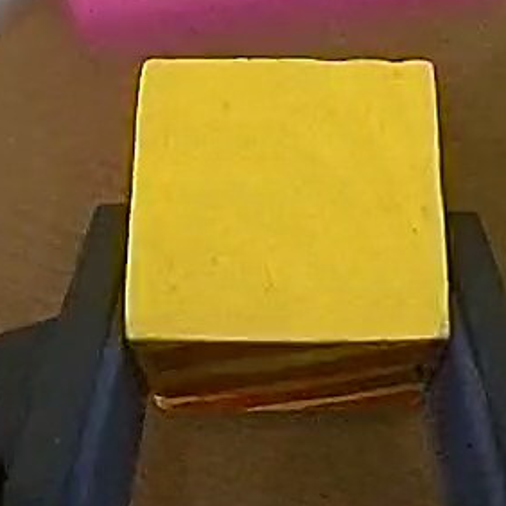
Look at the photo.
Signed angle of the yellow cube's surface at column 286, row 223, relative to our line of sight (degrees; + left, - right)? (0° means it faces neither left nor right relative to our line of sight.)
6
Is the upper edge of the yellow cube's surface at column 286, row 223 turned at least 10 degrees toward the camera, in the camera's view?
No.
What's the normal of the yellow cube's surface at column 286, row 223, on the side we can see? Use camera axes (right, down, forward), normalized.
(-0.12, -0.39, -0.92)
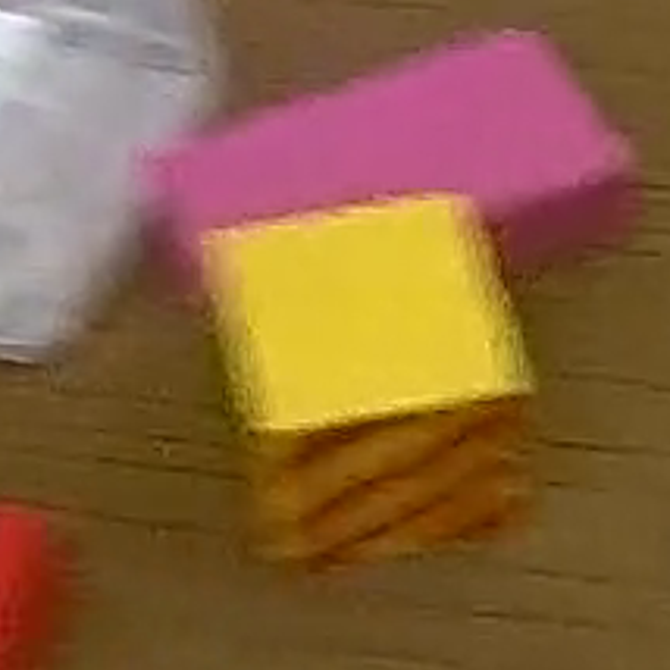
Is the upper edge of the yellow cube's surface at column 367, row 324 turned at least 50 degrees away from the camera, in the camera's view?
No.
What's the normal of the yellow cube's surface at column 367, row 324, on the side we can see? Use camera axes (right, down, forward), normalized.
(-0.02, -0.59, -0.81)
